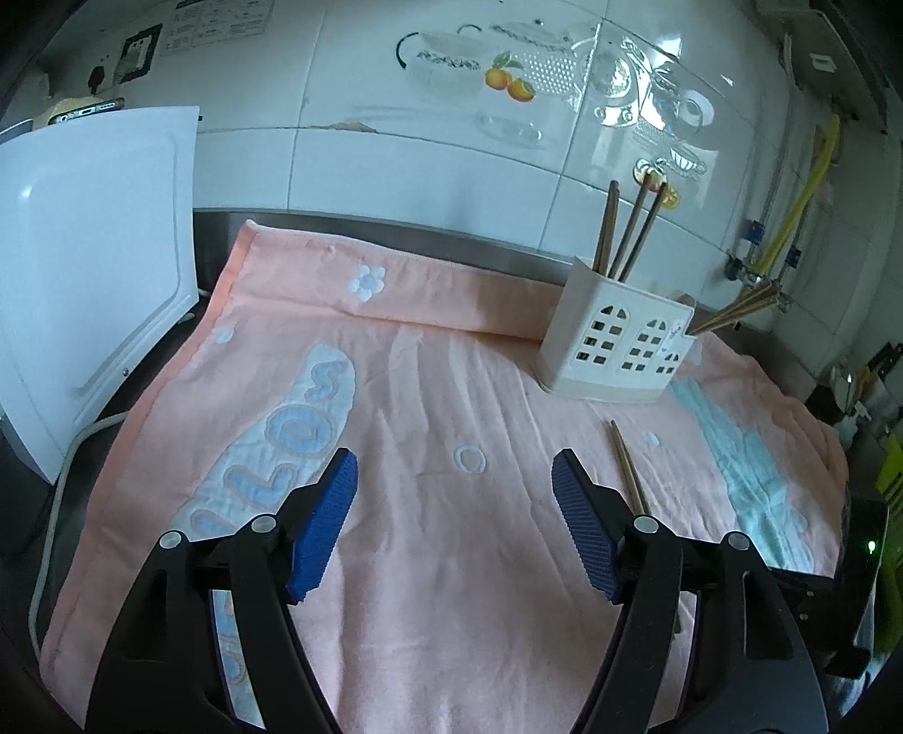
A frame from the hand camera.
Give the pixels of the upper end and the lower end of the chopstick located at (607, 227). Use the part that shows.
(615, 180) and (598, 273)
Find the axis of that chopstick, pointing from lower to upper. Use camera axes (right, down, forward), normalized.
(-0.11, -0.59, -0.80)
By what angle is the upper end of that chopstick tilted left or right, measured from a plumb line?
Left by 9 degrees
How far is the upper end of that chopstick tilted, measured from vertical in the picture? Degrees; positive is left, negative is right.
-11
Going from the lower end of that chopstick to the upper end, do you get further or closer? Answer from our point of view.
Closer
